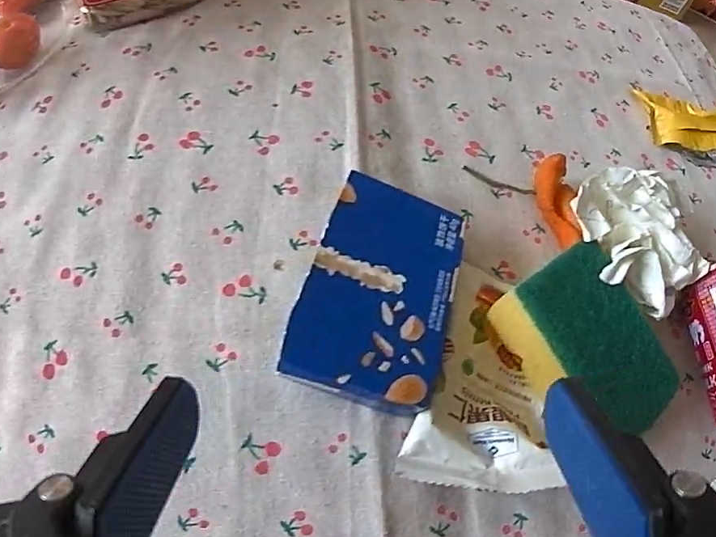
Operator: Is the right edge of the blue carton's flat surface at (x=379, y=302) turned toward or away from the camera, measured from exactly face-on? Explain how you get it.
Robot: Normal (right, down, forward): (0.28, -0.43, -0.86)
Result: Away from the camera.
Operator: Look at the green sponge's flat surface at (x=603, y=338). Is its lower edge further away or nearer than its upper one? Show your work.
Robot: Normal (right, down, forward): (0.28, -0.41, -0.87)
Result: Nearer.
